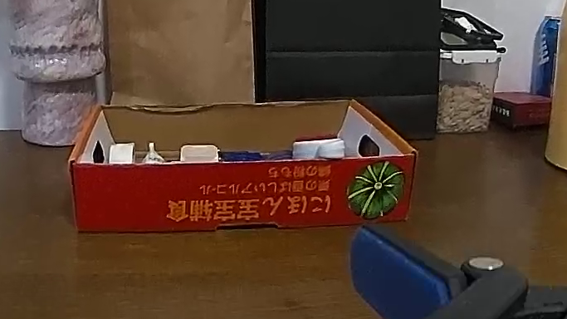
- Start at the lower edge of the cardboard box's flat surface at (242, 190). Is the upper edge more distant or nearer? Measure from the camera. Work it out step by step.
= Normal (right, down, forward): x=0.20, y=0.35, z=-0.91
Result: Nearer
